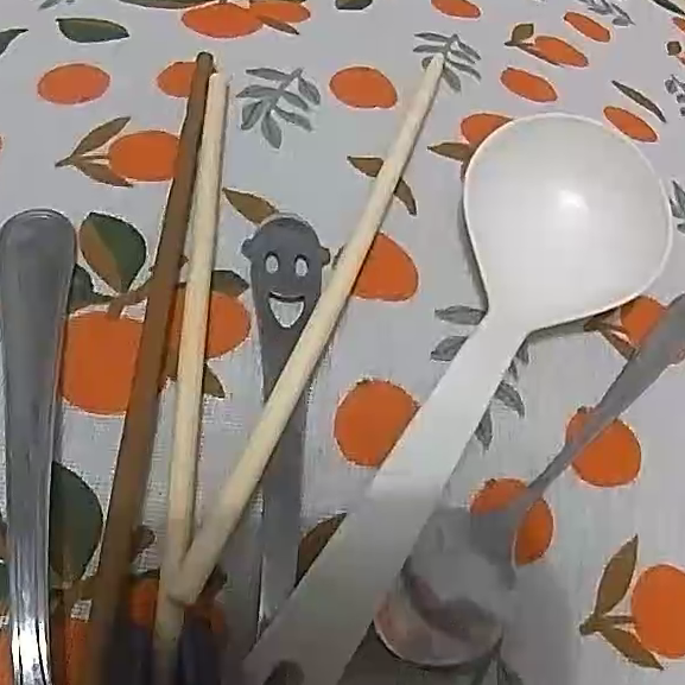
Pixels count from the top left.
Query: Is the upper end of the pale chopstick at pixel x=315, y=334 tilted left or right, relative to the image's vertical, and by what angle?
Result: 26 deg right
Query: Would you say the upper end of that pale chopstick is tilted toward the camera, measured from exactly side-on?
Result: no
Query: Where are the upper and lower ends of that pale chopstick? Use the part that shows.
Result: x=442, y=57 and x=176, y=610
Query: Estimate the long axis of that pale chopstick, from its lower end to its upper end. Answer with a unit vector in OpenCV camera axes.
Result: (0.35, -0.76, 0.55)
